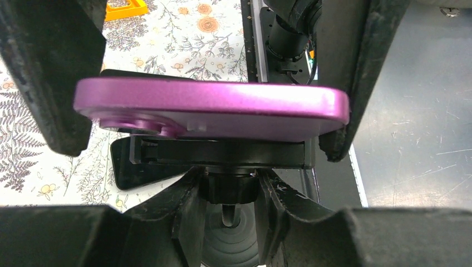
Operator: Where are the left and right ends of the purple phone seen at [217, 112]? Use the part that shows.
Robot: [74, 102] and [348, 121]
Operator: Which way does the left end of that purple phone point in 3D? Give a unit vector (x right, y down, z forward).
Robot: x=-0.99, y=-0.06, z=-0.09
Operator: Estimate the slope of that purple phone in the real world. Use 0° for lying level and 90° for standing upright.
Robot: 1 degree.
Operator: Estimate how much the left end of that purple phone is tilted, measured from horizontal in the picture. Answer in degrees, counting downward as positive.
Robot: -4
